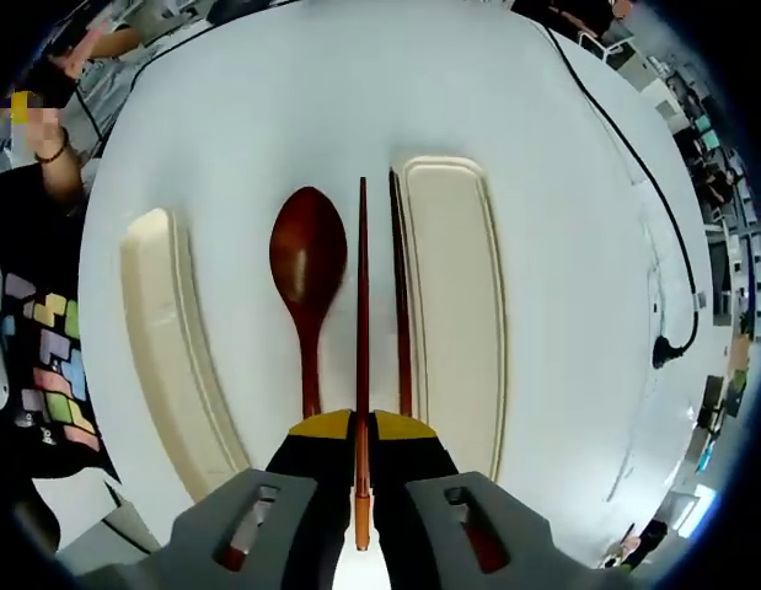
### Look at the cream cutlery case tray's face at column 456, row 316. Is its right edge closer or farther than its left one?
Farther.

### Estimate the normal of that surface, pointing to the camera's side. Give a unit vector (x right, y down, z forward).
x=0.08, y=-0.05, z=-1.00

